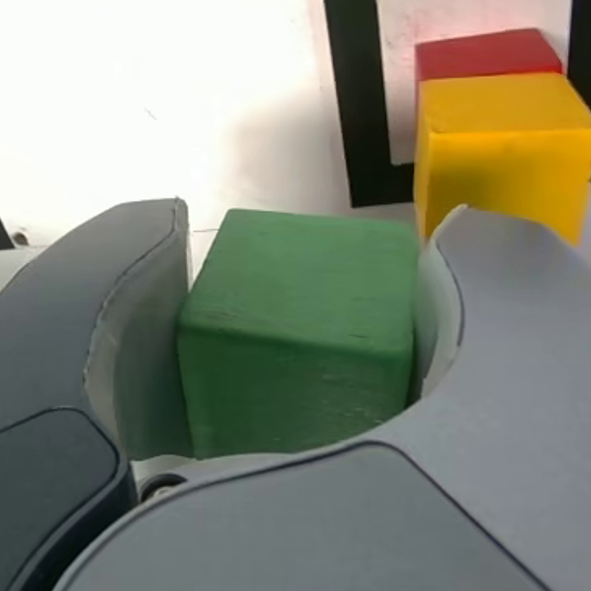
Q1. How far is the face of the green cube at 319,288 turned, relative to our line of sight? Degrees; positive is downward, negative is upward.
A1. -50

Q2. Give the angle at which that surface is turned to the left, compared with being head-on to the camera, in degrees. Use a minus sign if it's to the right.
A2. -3

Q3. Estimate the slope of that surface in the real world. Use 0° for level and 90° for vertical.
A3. 88 degrees

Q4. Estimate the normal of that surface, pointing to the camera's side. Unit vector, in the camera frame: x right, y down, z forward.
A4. x=0.02, y=-0.75, z=-0.66

